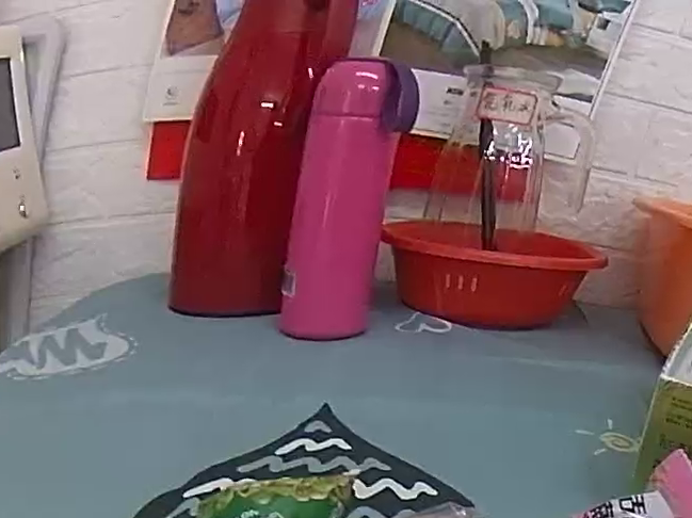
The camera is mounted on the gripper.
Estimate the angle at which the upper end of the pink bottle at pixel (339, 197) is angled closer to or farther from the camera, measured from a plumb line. 1 deg closer to the camera
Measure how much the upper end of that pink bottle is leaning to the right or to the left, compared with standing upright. 1 deg to the right
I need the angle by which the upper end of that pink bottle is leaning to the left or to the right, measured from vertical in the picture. 11 deg to the right
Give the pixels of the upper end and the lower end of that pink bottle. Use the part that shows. (370, 58) and (317, 339)
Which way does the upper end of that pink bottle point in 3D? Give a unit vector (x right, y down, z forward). [0.10, -0.97, -0.21]
